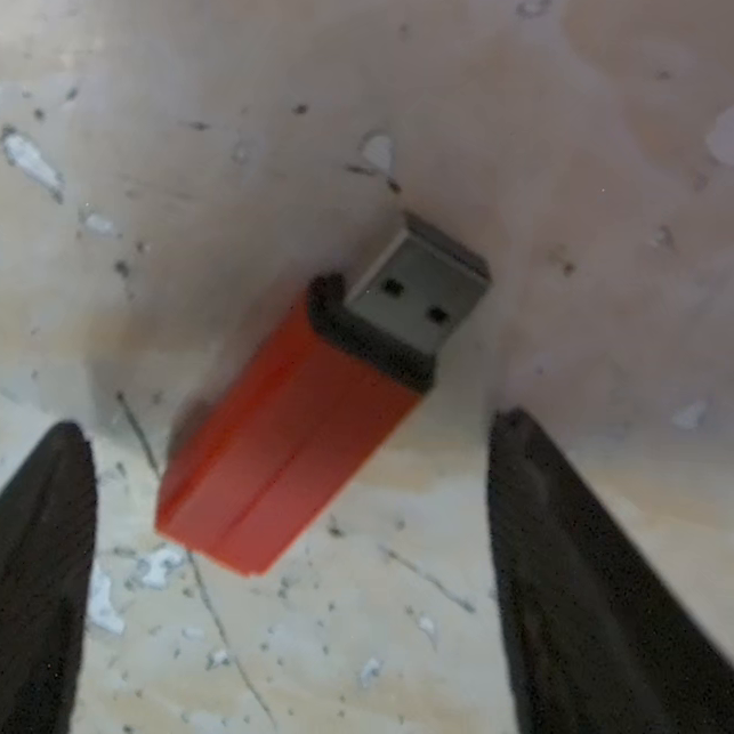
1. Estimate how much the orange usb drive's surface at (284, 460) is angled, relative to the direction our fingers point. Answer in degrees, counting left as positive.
3
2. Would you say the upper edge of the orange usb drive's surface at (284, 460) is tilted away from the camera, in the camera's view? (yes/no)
no
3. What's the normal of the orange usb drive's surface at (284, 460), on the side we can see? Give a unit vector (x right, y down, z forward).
(0.03, 0.72, -0.70)
